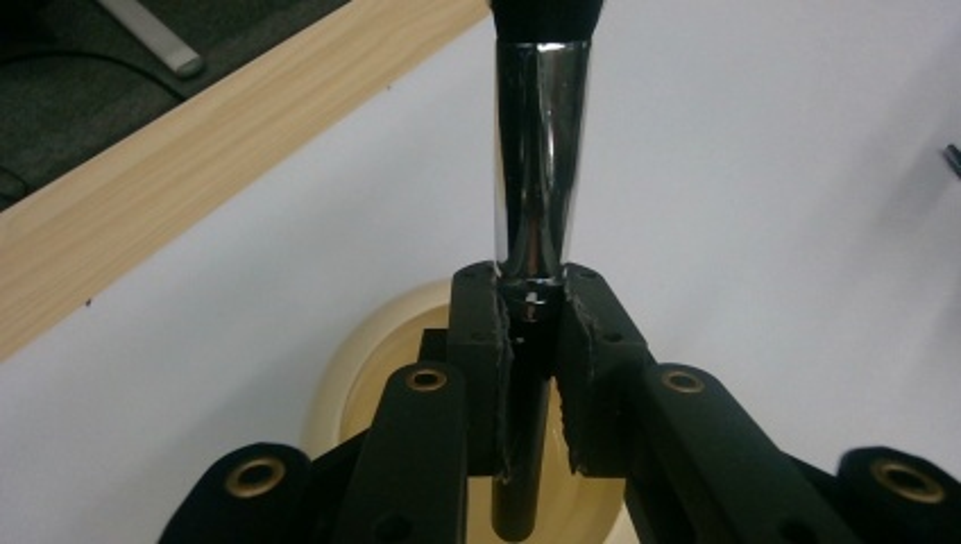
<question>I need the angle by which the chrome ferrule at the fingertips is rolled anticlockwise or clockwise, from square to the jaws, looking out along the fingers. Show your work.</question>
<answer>Ends: lower (527, 320); upper (544, 41)
Axis, upper to lower (right, down, forward): (-0.01, 0.89, 0.45)
Fingers: (0.00, -0.30, 0.95)
Result: 1° clockwise</answer>
